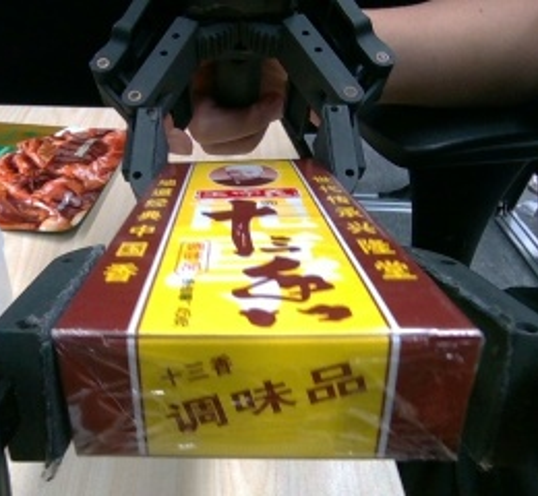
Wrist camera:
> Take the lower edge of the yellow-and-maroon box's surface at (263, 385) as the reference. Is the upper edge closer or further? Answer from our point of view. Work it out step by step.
Normal (right, down, forward): x=0.10, y=0.29, z=-0.95
Result: closer
